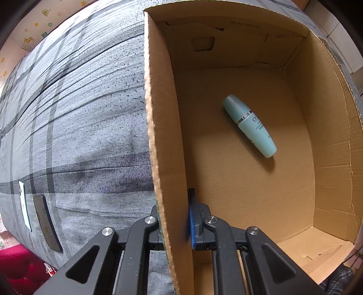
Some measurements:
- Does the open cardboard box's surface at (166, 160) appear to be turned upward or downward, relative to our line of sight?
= Upward
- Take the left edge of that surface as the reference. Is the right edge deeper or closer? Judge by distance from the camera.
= Deeper
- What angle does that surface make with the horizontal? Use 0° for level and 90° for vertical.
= 79 degrees
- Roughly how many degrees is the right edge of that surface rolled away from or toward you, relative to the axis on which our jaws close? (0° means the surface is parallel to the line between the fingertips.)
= 69 degrees away from me
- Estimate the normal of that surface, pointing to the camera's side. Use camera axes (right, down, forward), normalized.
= x=0.95, y=-0.17, z=-0.28
